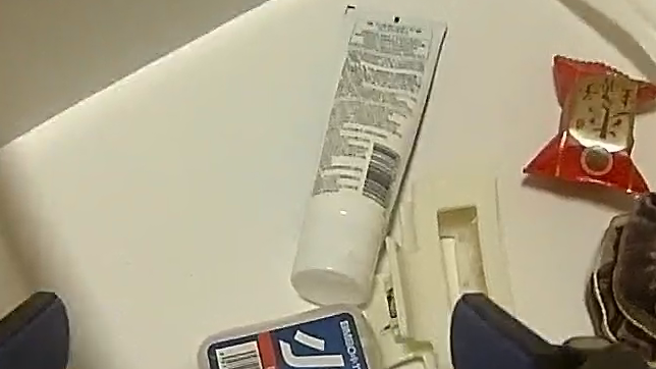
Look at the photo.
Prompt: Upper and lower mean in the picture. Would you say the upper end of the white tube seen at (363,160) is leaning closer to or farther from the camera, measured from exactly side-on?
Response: farther from the camera

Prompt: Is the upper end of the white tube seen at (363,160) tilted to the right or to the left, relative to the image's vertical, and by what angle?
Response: to the right by 15 degrees

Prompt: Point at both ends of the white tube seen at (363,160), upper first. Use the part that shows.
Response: (402,13) and (322,305)

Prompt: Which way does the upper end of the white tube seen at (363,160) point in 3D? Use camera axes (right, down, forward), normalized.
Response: [0.23, -0.76, 0.60]

